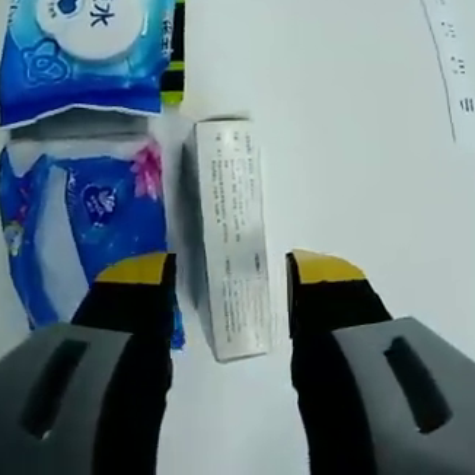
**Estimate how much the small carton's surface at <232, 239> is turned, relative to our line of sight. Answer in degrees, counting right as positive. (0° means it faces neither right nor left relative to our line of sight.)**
13

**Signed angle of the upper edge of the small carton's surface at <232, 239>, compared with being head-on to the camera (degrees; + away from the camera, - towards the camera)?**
-10

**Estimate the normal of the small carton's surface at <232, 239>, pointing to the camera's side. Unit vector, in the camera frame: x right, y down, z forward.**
x=0.24, y=0.16, z=-0.96

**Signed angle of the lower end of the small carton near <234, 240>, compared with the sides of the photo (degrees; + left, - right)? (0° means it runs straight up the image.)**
-5

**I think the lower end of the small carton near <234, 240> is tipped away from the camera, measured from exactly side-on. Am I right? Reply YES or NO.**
YES

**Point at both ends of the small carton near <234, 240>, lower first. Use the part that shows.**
<245, 359> and <225, 119>

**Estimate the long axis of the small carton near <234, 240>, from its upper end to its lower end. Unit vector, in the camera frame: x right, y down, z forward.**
x=0.08, y=0.98, z=0.19

